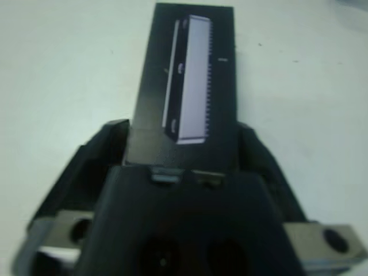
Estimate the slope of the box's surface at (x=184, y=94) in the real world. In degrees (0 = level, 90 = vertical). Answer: 2 degrees
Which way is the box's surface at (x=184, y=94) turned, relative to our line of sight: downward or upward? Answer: up
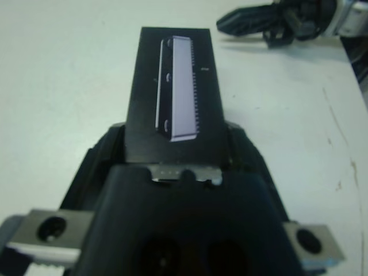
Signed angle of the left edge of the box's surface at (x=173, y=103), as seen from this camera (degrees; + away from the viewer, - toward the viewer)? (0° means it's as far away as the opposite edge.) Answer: 0
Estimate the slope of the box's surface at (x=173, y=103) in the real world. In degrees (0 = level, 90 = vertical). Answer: 3 degrees
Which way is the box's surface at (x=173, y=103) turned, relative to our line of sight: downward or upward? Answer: up
